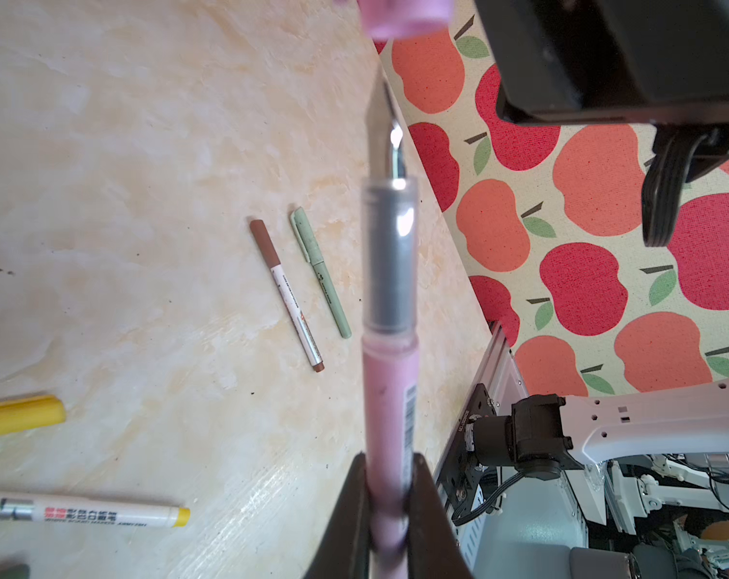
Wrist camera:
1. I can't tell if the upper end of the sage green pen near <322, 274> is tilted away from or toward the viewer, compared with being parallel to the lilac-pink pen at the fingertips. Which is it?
away
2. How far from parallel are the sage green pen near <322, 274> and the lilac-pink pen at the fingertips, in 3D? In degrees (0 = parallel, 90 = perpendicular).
25 degrees
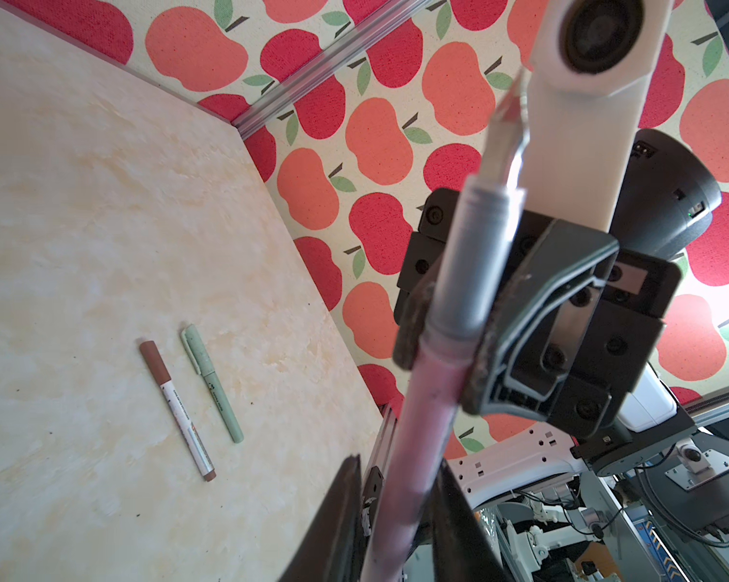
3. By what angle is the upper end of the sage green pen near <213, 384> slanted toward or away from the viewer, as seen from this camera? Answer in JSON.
{"direction": "toward", "degrees": 2}
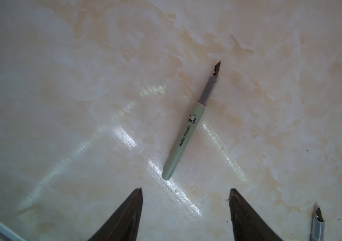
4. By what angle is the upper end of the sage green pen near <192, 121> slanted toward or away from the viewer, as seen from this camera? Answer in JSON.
{"direction": "toward", "degrees": 11}
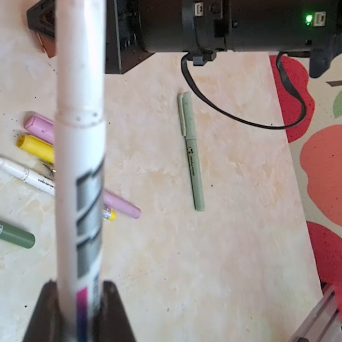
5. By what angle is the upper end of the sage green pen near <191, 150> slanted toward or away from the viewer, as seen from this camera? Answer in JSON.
{"direction": "away", "degrees": 4}
